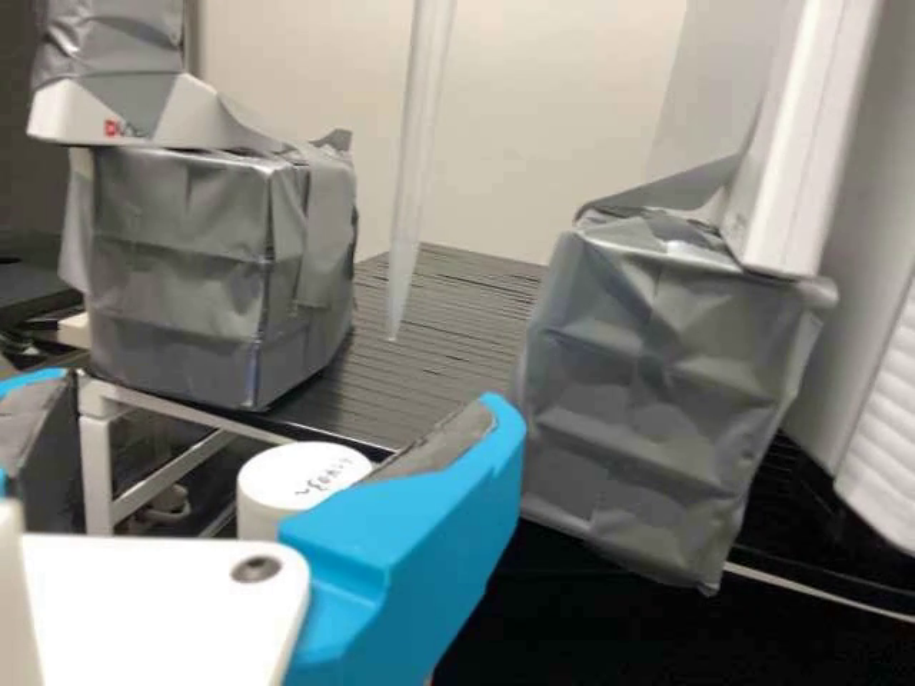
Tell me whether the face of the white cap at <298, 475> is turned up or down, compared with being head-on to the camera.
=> Up
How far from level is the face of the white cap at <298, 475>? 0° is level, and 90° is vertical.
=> 90°
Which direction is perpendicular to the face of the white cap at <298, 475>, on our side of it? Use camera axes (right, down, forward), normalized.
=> x=0.09, y=-0.93, z=-0.37
